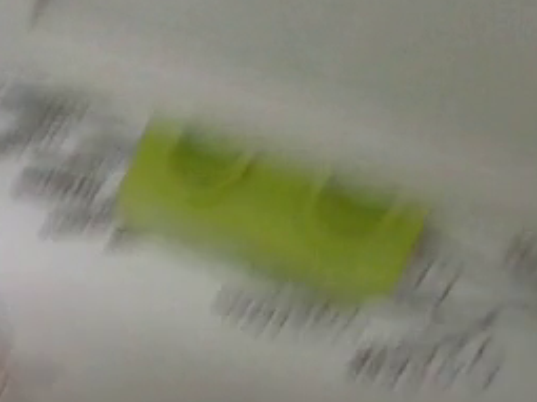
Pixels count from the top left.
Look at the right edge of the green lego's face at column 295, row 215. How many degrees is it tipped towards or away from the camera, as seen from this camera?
away by 7°
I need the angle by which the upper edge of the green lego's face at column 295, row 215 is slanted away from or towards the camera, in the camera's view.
away by 3°
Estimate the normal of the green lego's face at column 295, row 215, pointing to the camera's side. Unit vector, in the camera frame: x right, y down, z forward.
(0.09, -0.06, -0.99)
